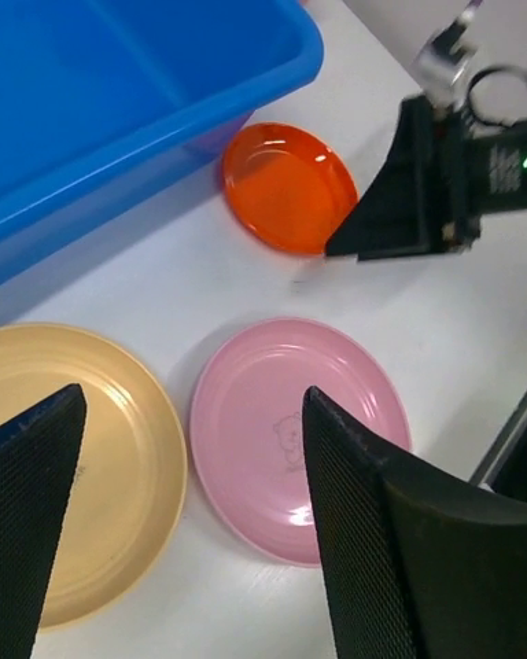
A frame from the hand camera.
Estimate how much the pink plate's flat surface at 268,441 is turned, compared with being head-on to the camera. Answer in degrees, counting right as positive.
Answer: 26
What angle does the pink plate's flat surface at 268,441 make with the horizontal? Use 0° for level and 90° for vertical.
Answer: 1°.
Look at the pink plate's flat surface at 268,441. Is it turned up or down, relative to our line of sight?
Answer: Up.
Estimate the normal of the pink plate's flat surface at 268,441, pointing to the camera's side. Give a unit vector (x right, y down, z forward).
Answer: (0.43, -0.35, -0.83)
